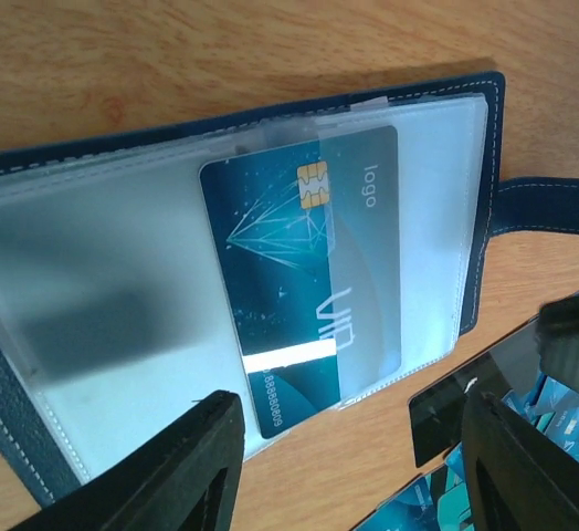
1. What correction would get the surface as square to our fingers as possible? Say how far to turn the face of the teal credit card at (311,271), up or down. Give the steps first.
Normal (right, down, forward): (0.43, 0.38, -0.82)
Fingers: (0.14, -0.44, 0.89)
Result: 0°.
